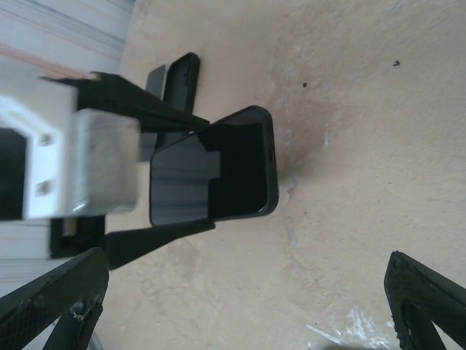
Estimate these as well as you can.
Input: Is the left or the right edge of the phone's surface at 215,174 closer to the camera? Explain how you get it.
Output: Normal (right, down, forward): x=-0.70, y=-0.09, z=-0.71
Result: Right.
